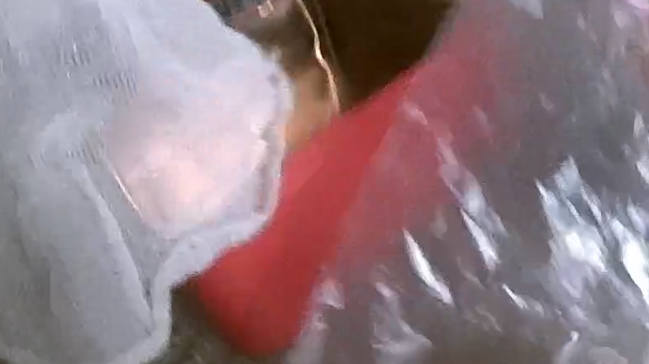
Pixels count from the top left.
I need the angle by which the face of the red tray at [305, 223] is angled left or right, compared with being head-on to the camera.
Right by 35°
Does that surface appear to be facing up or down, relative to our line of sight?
Down
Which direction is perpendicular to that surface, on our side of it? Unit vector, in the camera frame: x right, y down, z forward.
[0.55, 0.30, -0.78]
